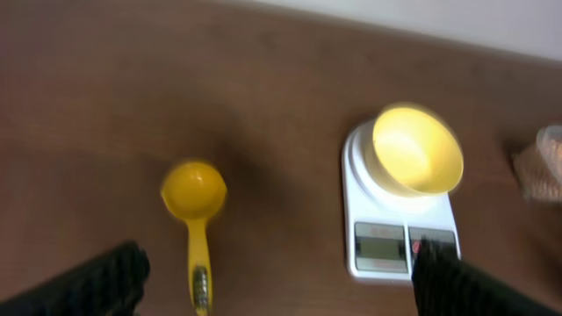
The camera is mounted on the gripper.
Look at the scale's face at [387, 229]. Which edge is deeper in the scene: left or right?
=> the right edge
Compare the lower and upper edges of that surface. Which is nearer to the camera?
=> the lower edge
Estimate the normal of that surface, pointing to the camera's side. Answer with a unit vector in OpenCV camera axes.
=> x=0.20, y=-0.33, z=-0.92
